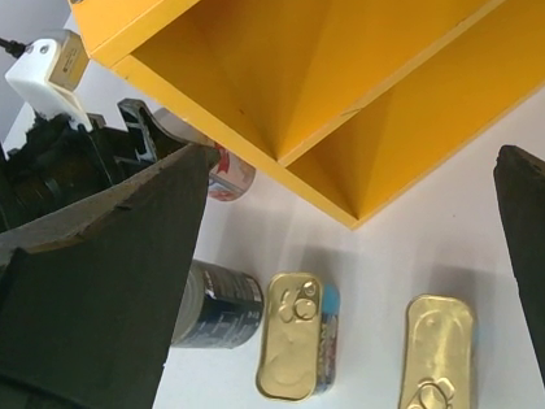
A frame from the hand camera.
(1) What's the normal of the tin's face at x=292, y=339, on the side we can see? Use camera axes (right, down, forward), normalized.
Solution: x=-0.45, y=-0.28, z=-0.85
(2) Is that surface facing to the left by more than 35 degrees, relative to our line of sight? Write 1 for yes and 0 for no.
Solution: 0
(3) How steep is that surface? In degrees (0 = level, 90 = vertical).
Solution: 2 degrees
